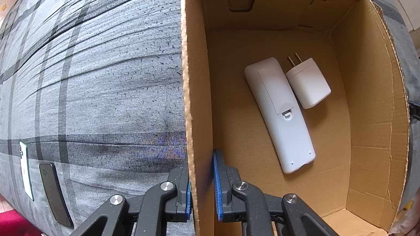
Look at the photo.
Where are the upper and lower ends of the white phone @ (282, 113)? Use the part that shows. (256, 61) and (302, 168)
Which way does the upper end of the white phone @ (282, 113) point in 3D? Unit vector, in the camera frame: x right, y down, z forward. x=-0.40, y=-0.91, z=0.07
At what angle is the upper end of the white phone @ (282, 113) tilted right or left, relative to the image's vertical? 23 deg left
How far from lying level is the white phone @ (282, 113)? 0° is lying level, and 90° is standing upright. 1 deg
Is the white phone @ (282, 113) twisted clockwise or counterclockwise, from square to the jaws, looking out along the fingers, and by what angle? 26 deg counterclockwise
